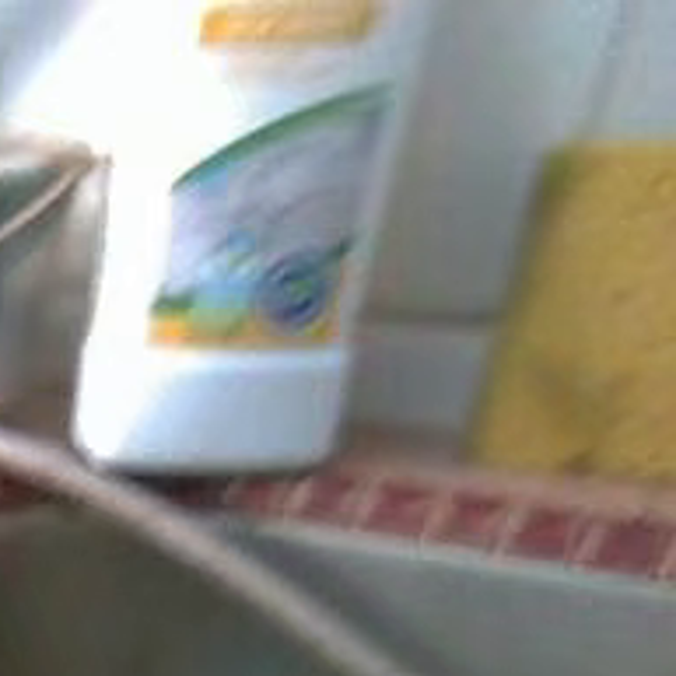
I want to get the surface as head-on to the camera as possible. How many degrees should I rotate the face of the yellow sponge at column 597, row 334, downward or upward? turn it 6° upward
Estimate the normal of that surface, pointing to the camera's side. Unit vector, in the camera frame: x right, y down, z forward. x=-0.20, y=0.10, z=-0.98
